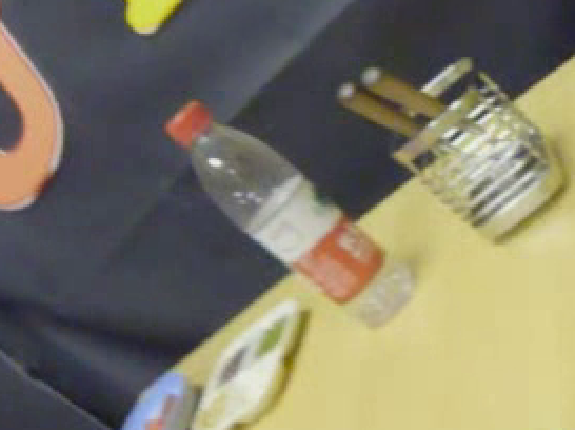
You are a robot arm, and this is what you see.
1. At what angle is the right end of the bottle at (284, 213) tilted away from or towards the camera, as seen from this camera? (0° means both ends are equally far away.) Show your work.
Ends: right (400, 307); left (176, 114)
Axis, left to right (right, down, forward): [0.73, 0.67, 0.11]
Result: 7° away from the camera.
